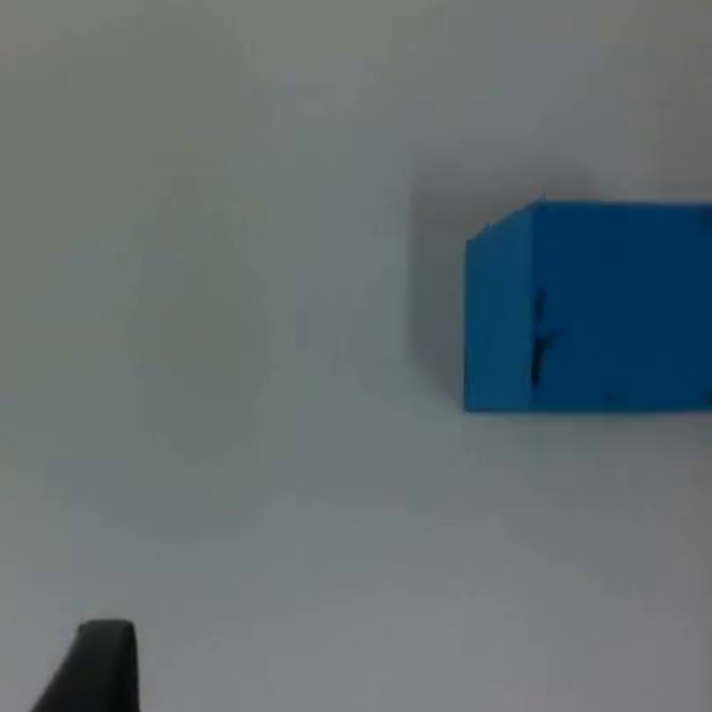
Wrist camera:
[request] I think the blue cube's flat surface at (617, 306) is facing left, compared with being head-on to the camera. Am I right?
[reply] no
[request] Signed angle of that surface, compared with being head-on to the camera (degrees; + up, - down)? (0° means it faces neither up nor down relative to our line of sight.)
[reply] 9
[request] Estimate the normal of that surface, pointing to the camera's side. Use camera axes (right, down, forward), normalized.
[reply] [0.19, -0.11, -0.98]
